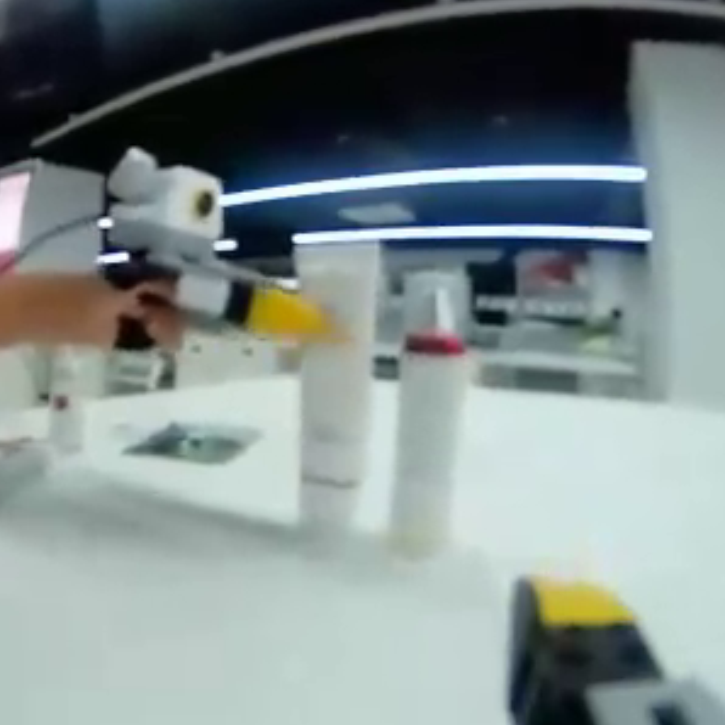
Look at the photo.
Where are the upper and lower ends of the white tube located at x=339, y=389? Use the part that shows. x=349, y=243 and x=322, y=535
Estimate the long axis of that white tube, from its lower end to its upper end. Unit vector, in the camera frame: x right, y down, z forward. x=0.09, y=-1.00, z=-0.04
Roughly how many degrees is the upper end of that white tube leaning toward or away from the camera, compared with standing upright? 2 degrees away.
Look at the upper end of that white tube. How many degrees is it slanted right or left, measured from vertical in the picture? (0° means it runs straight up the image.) 5 degrees right.
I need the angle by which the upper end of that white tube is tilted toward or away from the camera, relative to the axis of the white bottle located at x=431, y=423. 0 degrees.
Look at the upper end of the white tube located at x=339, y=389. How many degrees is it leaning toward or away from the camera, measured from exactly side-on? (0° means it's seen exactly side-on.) 6 degrees toward.
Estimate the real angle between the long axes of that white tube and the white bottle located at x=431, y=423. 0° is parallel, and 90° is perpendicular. 3 degrees.
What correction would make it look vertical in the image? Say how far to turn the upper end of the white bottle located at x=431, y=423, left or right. Turn it 5 degrees left.
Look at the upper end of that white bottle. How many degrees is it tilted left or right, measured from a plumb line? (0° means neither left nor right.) 0 degrees.
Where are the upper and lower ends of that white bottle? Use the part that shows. x=437, y=290 and x=415, y=556
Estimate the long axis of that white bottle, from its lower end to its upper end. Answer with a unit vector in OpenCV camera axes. x=0.04, y=-1.00, z=-0.05
